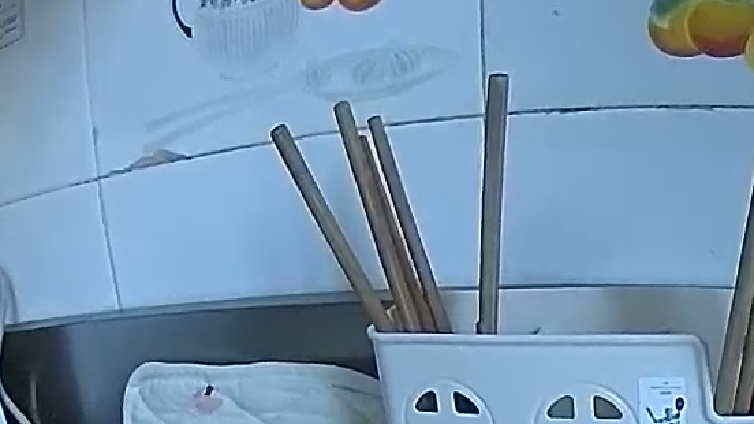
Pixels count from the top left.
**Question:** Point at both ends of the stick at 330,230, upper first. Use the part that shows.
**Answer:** 276,126 and 388,334

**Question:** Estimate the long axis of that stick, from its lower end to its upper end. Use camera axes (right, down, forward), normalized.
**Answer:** x=-0.48, y=-0.87, z=-0.12

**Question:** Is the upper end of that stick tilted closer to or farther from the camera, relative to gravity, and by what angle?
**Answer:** 2° farther from the camera

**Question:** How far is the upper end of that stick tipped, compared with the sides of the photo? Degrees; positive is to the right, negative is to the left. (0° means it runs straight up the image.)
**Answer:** -28

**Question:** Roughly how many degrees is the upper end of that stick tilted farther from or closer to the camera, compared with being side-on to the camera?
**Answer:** 7° closer to the camera

